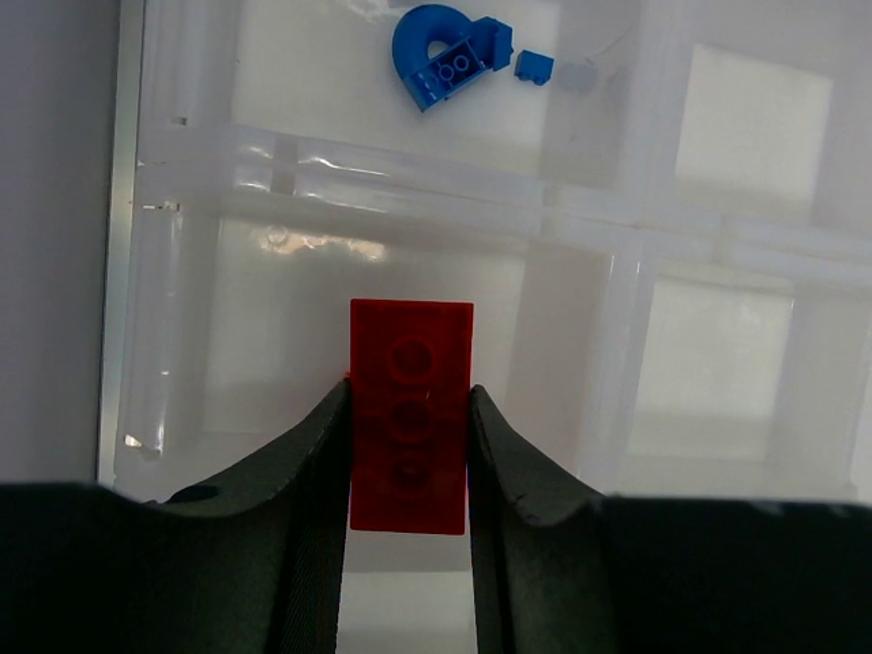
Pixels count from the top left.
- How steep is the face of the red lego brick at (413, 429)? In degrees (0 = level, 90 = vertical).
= 12°.
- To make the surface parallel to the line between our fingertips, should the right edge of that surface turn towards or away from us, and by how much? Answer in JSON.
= {"turn": "towards", "degrees": 3}
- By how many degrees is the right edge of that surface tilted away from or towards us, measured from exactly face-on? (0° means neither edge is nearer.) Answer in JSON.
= {"direction": "none", "degrees": 0}
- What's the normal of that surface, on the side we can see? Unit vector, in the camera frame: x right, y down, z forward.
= (0.05, 0.03, -1.00)
